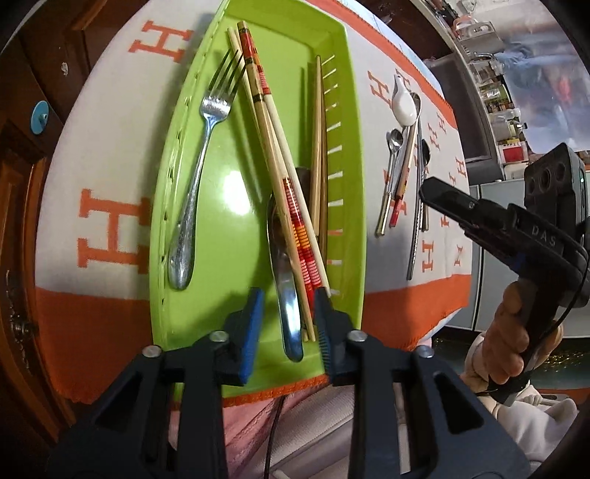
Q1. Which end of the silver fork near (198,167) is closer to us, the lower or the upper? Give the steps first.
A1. Ends: upper (238,52); lower (177,289)
Axis, lower to upper (right, down, forward): (0.12, -0.99, 0.09)
Result: the lower end

